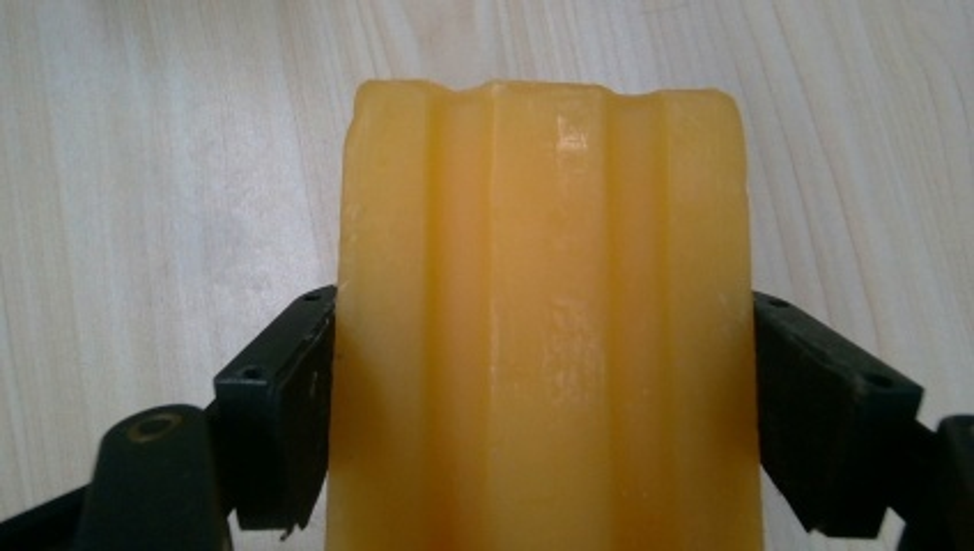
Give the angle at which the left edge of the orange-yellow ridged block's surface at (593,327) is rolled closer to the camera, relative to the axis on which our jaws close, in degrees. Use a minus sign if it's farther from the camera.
3
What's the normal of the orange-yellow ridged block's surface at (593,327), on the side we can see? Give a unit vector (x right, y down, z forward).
x=0.07, y=-0.10, z=-0.99
